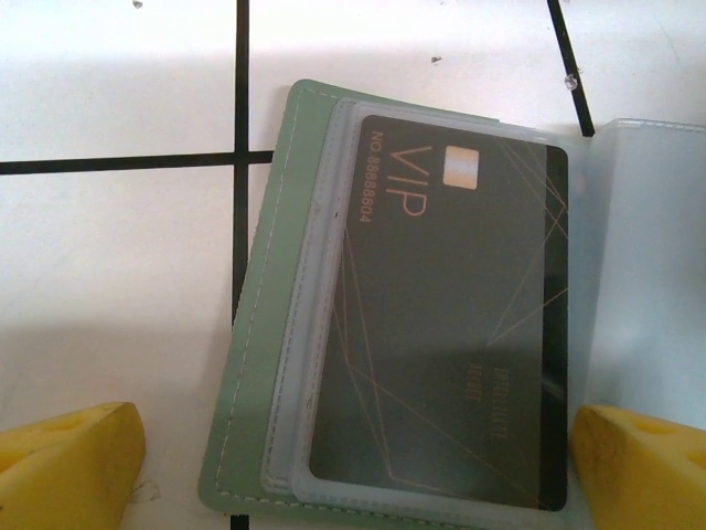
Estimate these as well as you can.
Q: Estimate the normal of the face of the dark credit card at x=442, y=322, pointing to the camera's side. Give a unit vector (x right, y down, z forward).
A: [0.05, -0.29, -0.95]
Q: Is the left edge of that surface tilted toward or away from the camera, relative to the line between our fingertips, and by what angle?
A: Toward by 3°.
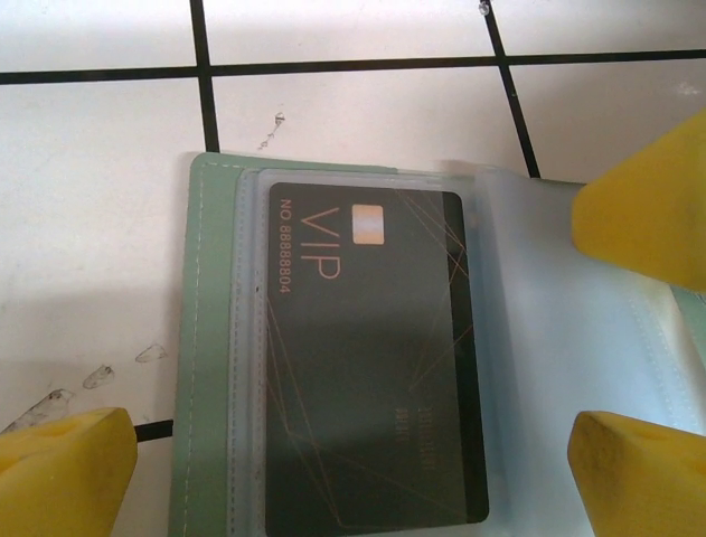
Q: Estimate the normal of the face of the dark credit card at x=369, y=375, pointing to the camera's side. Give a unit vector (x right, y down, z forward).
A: [0.18, -0.26, -0.95]
